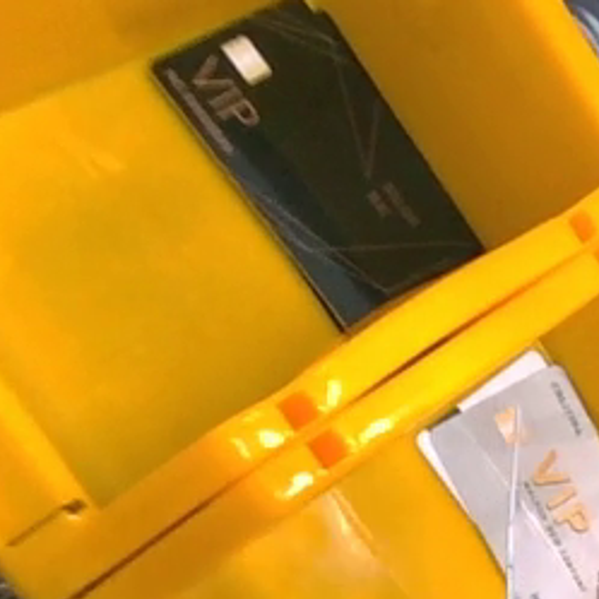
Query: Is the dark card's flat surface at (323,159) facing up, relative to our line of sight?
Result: yes
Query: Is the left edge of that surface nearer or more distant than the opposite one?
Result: nearer
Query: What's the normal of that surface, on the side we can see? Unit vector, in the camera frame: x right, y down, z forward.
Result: [0.27, -0.34, -0.90]
